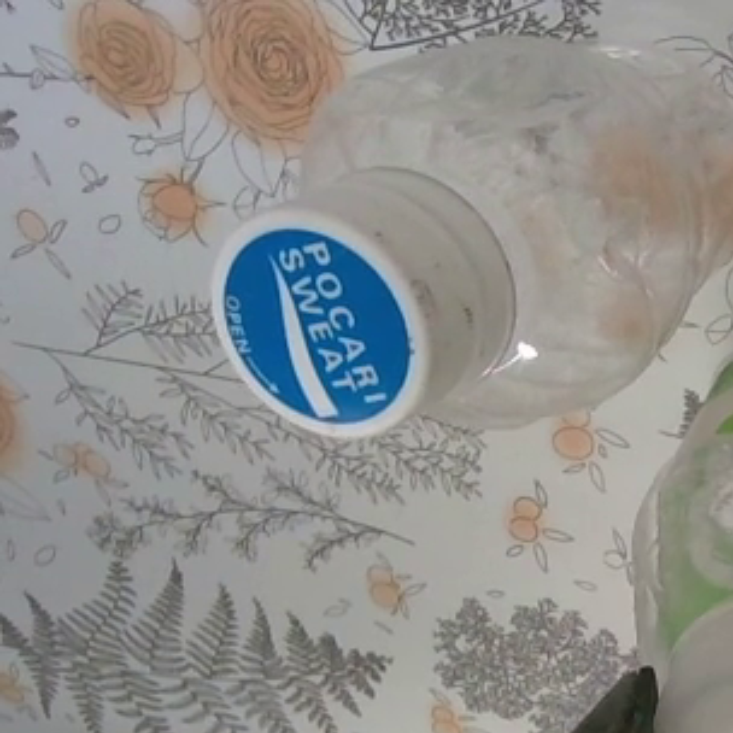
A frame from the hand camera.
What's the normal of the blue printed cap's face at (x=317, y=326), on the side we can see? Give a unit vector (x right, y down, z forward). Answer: x=-0.47, y=0.29, z=-0.84
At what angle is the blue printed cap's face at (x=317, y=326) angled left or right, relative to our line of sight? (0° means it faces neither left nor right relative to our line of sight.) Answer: 31° left
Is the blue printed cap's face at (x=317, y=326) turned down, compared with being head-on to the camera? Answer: yes
